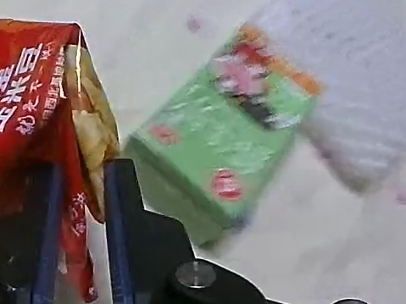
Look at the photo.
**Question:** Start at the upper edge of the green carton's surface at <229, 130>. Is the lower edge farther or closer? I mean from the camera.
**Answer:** Closer.

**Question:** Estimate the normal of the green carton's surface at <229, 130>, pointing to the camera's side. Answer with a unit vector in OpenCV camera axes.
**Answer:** x=0.43, y=-0.43, z=-0.79

